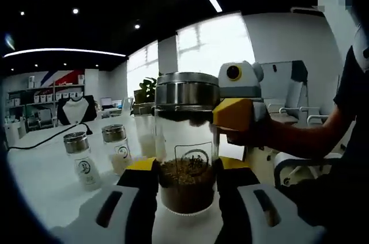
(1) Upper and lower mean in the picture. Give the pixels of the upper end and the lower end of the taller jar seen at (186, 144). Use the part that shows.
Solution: (185, 72) and (187, 213)
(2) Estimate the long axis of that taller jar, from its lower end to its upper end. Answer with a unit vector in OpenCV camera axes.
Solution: (-0.01, -0.99, -0.10)
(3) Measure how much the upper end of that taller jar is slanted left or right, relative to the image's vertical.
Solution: 1° left
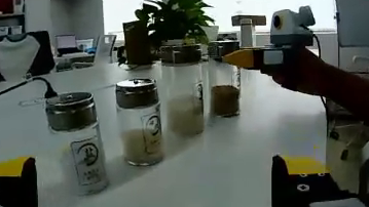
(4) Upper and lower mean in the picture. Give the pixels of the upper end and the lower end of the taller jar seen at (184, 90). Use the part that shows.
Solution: (180, 44) and (187, 136)
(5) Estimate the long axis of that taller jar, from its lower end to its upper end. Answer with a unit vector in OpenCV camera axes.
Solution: (-0.07, -0.96, -0.27)
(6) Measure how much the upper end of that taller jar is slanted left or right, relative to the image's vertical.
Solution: 4° left
